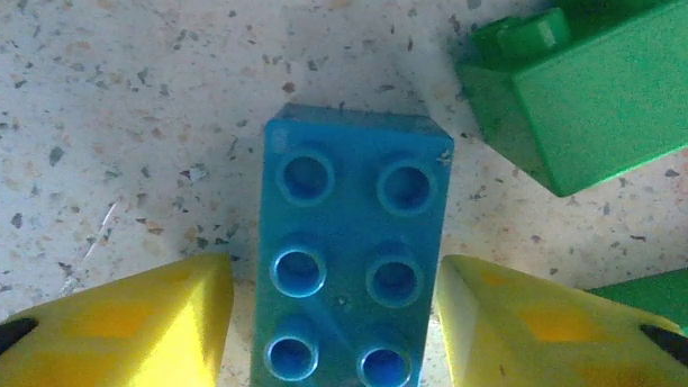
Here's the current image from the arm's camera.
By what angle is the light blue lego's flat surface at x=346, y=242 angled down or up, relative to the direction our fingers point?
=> Up by 16°
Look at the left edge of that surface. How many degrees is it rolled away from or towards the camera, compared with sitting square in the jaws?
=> Away by 2°
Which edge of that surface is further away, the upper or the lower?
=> Lower
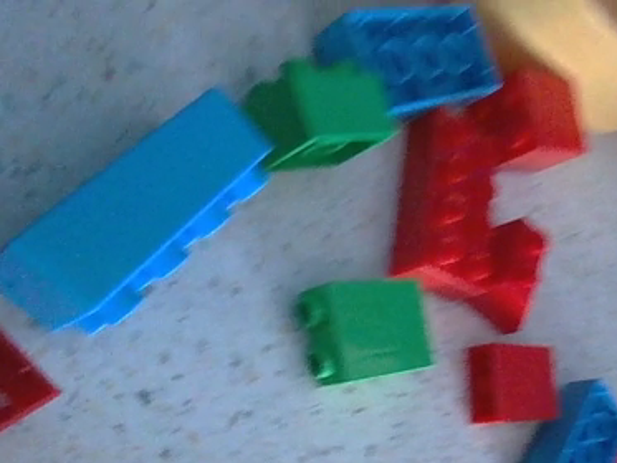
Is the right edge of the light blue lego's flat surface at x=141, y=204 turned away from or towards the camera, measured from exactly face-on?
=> Away
